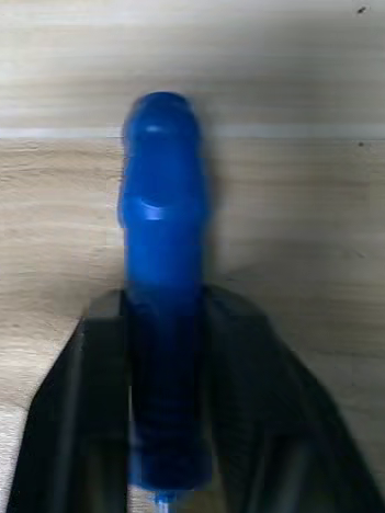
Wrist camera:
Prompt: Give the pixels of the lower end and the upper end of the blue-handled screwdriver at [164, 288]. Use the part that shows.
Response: [166, 493] and [162, 92]

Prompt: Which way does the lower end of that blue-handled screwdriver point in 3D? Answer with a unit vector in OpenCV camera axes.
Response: [0.01, 1.00, -0.07]

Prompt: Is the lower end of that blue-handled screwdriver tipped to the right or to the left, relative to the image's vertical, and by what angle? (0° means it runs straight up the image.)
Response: 0 degrees

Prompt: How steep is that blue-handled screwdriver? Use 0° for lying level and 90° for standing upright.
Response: 12 degrees

